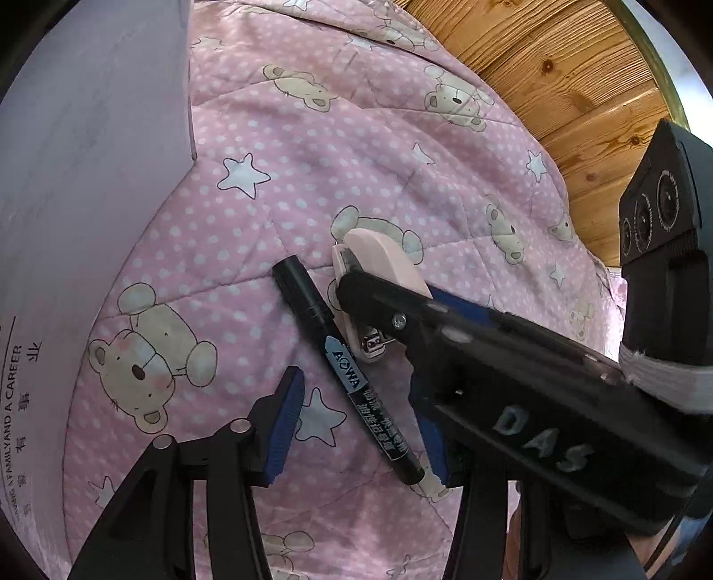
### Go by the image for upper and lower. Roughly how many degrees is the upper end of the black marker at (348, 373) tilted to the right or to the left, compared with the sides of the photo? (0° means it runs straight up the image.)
to the left by 31°

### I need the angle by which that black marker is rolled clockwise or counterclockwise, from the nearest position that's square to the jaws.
counterclockwise by 30°

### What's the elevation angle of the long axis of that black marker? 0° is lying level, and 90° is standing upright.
1°

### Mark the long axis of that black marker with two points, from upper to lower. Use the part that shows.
(283, 259) and (418, 482)

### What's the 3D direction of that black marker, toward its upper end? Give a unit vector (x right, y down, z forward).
x=-0.49, y=-0.87, z=-0.01

